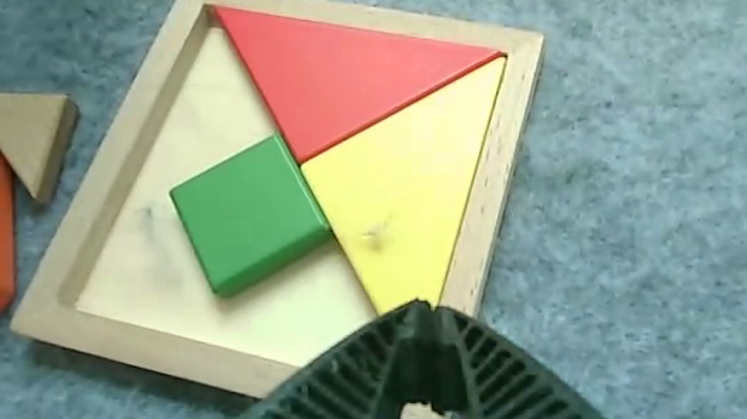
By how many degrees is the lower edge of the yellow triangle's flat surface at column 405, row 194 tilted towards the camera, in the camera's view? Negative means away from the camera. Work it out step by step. Normal (right, down, forward): x=-0.21, y=-0.38, z=-0.90
Result: 24
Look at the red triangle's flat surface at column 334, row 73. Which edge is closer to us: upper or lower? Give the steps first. Normal (right, down, forward): x=-0.22, y=-0.40, z=-0.89
Result: the lower edge
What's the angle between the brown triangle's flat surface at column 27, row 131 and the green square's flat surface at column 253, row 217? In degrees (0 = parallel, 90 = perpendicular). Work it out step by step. Normal (right, down, forward): x=-0.14, y=-0.39, z=-0.91
Other normal: x=-0.23, y=-0.37, z=-0.90
Result: 5 degrees
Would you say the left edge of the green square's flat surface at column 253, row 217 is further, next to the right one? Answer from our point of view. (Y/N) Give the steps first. Normal (right, down, forward): x=-0.23, y=-0.37, z=-0.90
Result: Y
